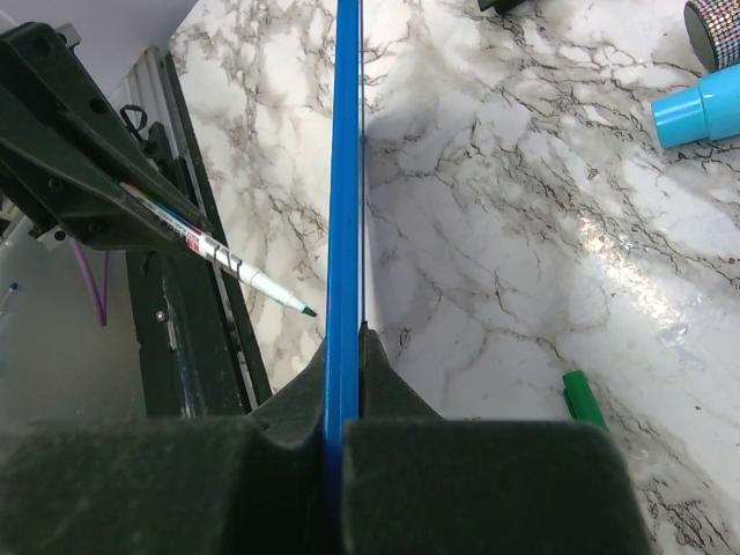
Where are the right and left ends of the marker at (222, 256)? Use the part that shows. (313, 318) and (120, 185)
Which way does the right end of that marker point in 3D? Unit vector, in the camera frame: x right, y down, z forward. (0.83, 0.53, -0.18)
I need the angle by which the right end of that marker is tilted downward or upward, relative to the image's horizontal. 34 degrees downward
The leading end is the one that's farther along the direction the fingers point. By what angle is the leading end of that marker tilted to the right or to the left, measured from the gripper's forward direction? 57 degrees to the left
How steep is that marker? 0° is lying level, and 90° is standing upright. 28 degrees
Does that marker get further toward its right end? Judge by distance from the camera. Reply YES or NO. NO
